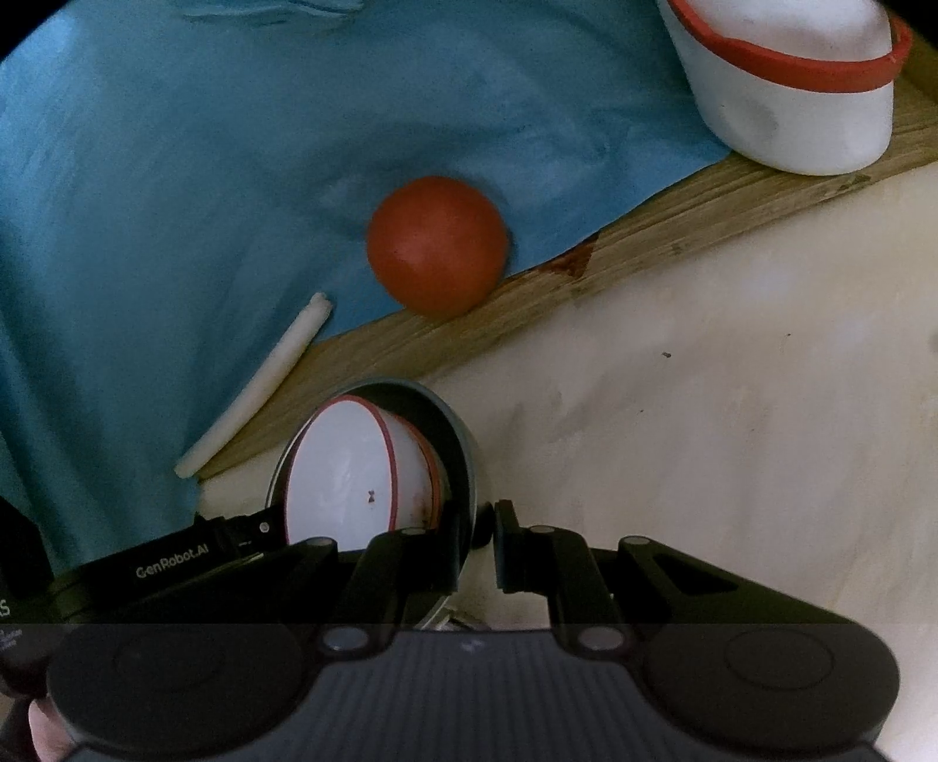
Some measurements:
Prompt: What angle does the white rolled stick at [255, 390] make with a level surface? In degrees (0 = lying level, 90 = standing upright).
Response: 1°

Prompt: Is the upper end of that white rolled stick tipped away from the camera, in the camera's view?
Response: No

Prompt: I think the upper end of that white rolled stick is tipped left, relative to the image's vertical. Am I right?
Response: No

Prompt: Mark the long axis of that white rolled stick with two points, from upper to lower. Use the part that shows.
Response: [333, 304] and [184, 482]

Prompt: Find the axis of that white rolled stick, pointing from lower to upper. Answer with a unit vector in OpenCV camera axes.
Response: x=0.76, y=-0.60, z=-0.26

